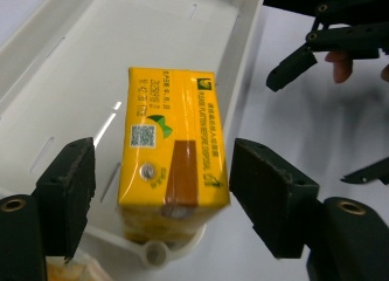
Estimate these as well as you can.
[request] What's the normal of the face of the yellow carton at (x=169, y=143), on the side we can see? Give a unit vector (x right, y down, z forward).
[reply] (0.22, -0.44, -0.87)
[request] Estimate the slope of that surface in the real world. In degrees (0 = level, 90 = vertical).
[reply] 2°
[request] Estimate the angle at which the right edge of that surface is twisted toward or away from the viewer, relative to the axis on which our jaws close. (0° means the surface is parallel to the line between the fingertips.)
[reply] away from the viewer by 2°
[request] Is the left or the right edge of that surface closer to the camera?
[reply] the left edge
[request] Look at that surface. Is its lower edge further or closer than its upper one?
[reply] closer
